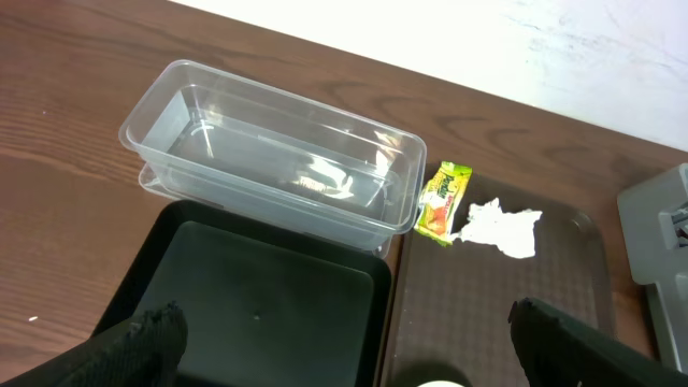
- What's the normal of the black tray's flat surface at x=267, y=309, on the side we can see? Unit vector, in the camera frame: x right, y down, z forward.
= x=0.19, y=-0.47, z=-0.86
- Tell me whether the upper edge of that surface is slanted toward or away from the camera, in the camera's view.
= away from the camera
